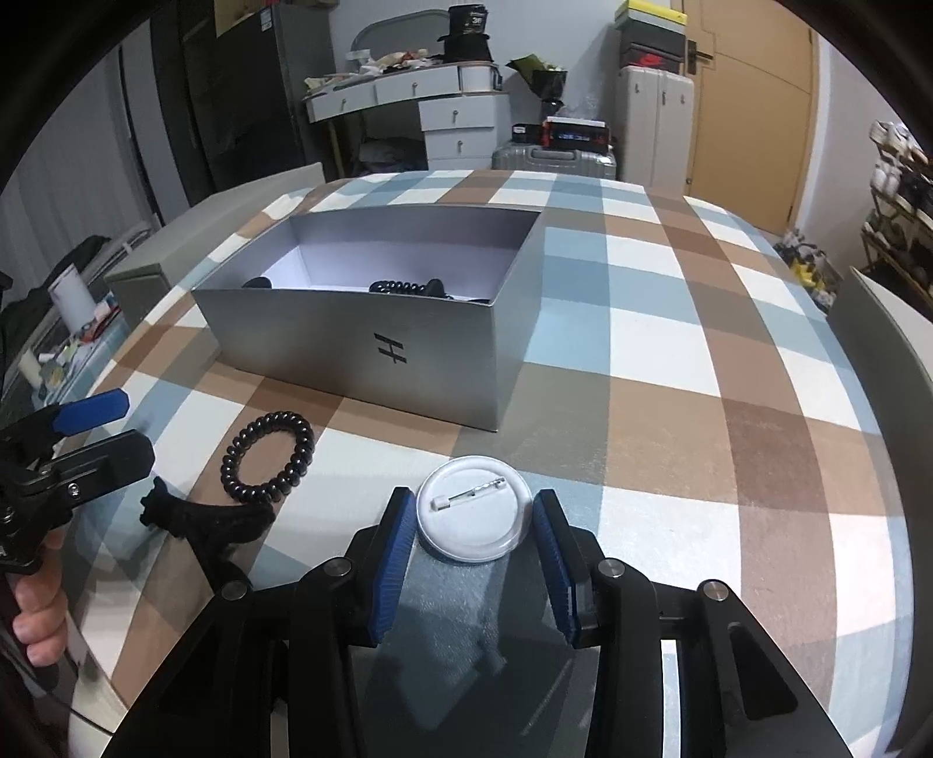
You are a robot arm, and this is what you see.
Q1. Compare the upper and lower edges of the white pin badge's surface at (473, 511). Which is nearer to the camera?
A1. Lower

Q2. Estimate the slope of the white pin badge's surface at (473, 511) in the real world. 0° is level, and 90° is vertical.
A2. 2 deg

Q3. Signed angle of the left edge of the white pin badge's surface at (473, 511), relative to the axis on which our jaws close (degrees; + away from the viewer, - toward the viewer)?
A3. 3

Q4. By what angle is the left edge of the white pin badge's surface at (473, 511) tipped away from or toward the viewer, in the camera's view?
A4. 3 deg away

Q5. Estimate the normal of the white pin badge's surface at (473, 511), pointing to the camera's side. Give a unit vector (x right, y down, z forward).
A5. x=-0.06, y=-0.68, z=-0.73

